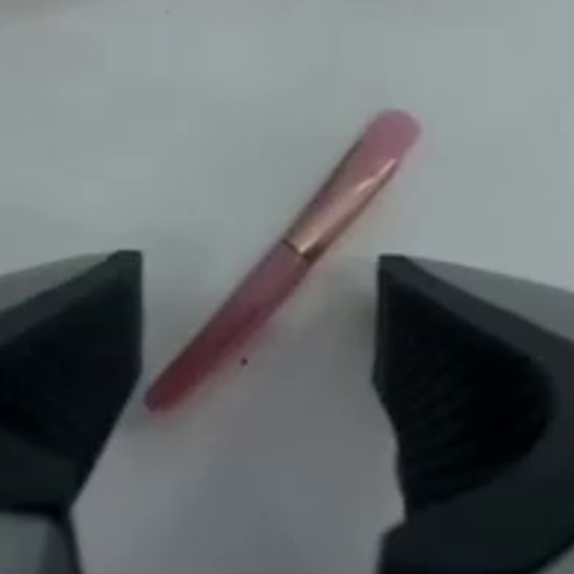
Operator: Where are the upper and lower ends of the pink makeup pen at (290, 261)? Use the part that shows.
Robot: (409, 114) and (151, 407)
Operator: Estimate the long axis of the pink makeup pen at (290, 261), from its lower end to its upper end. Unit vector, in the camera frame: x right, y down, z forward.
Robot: x=0.66, y=-0.75, z=0.06
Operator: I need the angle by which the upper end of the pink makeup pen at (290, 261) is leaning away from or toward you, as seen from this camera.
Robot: 7 degrees away
